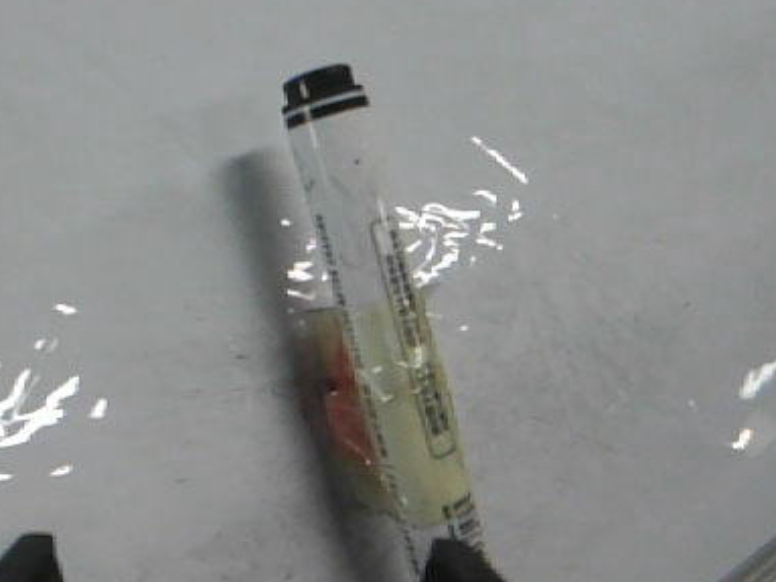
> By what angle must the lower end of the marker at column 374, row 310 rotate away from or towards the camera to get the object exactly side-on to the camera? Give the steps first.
Ends: lower column 437, row 553; upper column 313, row 70
Axis, upper to lower (right, down, forward): (0.25, 0.96, 0.11)
Result: Turn it 8 degrees towards the camera
